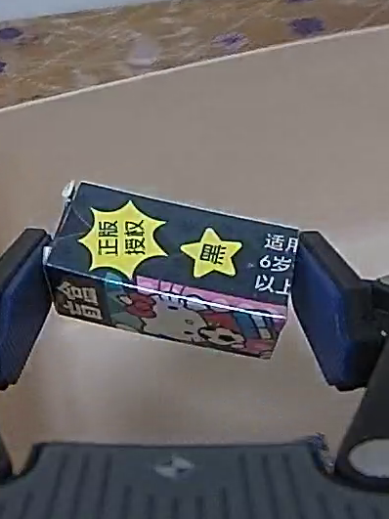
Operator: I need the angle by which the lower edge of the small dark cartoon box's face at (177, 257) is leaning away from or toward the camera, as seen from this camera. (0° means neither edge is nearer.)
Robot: Toward by 27 deg.
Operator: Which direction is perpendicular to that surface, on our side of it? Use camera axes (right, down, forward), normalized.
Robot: x=0.07, y=-0.45, z=-0.89
